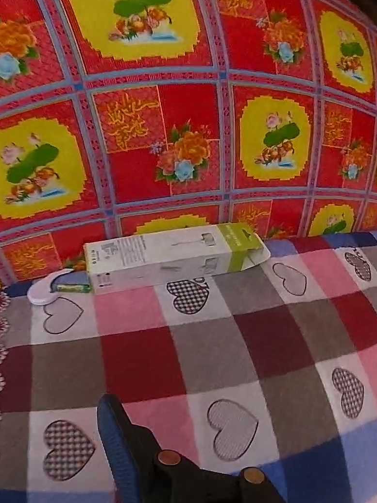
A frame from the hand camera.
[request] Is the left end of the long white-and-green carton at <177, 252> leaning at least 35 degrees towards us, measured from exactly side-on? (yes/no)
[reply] no
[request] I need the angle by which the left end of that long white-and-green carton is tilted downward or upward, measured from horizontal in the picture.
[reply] down by 7 degrees
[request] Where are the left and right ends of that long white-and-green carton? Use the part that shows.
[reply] <86, 266> and <268, 243>
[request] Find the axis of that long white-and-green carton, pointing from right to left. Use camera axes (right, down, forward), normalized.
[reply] [-0.96, 0.14, -0.26]
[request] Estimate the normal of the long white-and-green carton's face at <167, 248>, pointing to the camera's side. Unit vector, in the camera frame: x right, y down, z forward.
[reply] [0.08, -0.70, -0.71]
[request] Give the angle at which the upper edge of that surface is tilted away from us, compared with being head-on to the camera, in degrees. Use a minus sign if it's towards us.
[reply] 45
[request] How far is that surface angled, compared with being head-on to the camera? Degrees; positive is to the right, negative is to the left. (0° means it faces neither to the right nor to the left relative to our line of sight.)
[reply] 2
